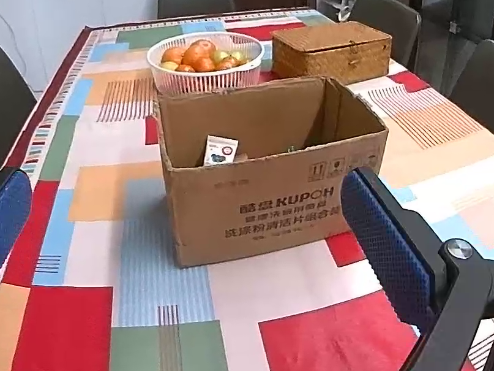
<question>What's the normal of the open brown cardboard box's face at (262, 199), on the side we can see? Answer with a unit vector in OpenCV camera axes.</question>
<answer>[0.25, 0.65, -0.72]</answer>
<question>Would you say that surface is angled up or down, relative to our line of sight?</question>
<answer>Down.</answer>
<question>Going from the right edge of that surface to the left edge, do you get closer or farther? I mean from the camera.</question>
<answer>Closer.</answer>
